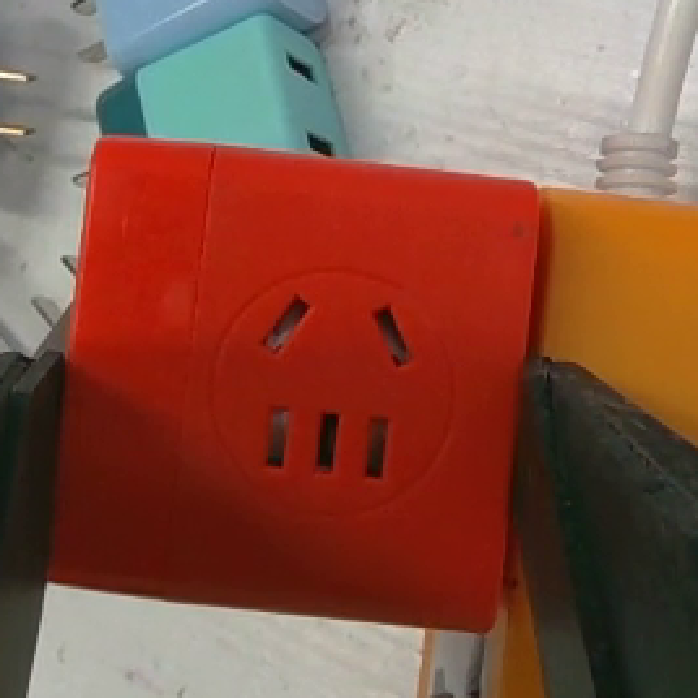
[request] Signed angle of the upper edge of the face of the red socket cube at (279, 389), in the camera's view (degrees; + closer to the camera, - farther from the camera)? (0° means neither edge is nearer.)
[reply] 5
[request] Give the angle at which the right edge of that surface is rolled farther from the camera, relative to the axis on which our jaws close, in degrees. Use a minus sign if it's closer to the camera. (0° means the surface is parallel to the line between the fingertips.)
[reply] 1
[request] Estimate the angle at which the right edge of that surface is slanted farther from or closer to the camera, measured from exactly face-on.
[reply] 0°
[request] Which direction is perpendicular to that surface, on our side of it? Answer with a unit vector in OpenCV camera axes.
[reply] [0.06, 0.05, -1.00]
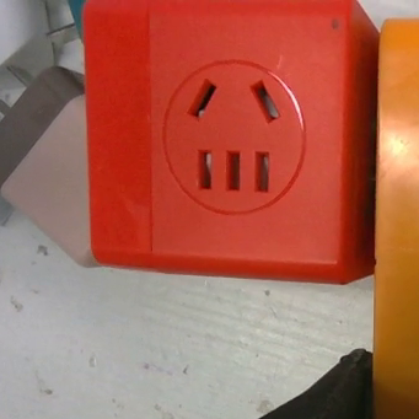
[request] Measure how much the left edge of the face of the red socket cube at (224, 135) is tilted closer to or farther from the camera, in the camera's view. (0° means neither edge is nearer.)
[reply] 29° farther from the camera
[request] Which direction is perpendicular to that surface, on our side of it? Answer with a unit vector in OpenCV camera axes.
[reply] [-0.50, -0.01, -0.87]
